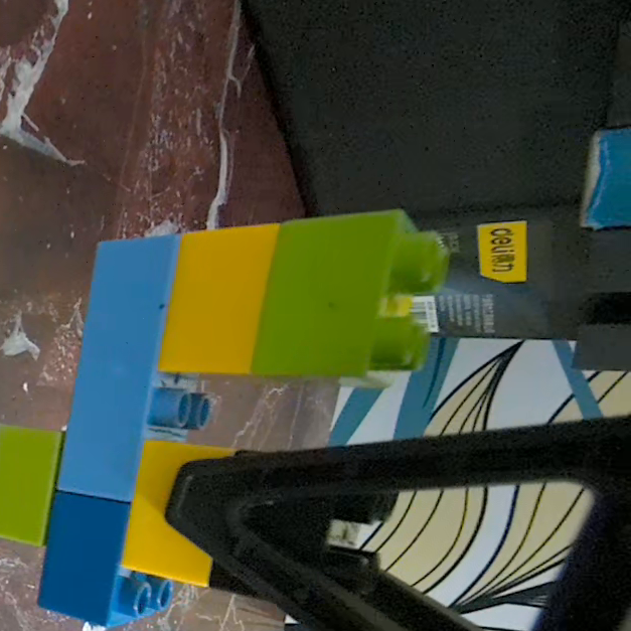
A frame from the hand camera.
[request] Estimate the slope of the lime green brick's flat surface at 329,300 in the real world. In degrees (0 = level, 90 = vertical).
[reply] 76°
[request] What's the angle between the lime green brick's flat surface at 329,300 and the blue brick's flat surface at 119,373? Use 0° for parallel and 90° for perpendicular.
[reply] 4°
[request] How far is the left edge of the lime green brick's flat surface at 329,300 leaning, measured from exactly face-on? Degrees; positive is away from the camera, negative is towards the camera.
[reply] -3
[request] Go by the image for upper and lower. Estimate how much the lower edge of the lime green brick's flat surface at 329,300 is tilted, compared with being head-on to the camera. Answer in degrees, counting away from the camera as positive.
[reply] -6
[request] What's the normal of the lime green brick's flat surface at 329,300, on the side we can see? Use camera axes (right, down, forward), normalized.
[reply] (0.04, -0.09, -1.00)
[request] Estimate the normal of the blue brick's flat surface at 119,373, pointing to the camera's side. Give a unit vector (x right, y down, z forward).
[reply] (0.05, -0.15, -0.99)
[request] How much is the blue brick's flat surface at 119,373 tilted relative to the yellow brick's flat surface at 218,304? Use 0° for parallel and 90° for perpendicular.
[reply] 7°
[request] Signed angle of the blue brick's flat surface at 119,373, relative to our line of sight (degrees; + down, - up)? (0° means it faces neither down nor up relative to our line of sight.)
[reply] -6
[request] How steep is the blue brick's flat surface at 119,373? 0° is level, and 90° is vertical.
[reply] 76°
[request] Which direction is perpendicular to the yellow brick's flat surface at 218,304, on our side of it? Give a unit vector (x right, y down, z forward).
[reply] (0.15, -0.08, -0.99)
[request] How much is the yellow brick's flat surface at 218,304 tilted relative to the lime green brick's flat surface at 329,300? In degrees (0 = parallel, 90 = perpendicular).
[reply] 6°
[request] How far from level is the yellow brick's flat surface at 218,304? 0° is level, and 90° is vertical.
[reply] 70°
